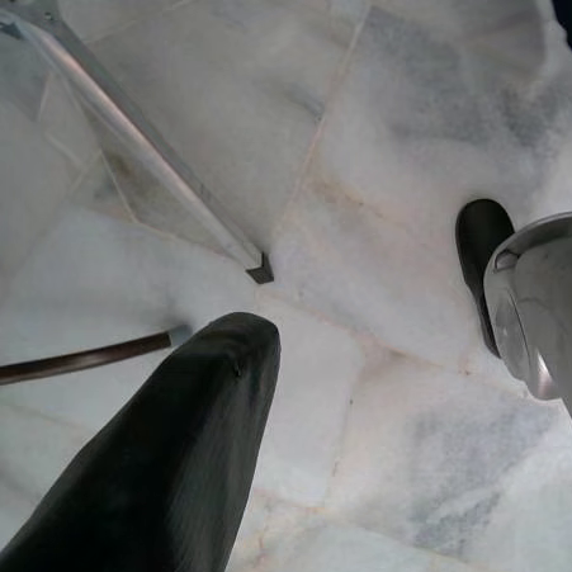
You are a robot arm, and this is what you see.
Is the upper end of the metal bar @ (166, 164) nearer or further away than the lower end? Nearer
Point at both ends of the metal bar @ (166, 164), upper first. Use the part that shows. (24, 9) and (271, 280)
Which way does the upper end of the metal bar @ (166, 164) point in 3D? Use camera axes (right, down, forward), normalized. x=-0.34, y=-0.40, z=-0.85
